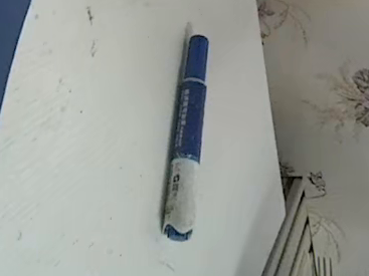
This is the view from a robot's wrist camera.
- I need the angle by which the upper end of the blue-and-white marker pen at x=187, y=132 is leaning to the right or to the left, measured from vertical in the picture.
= 7° right
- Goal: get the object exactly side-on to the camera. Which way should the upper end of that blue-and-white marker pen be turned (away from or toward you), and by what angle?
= turn it 21° toward me
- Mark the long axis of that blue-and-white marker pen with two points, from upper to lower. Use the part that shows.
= x=199, y=34 and x=174, y=240
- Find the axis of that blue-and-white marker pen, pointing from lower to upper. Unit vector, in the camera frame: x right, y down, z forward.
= (0.13, -0.93, 0.34)
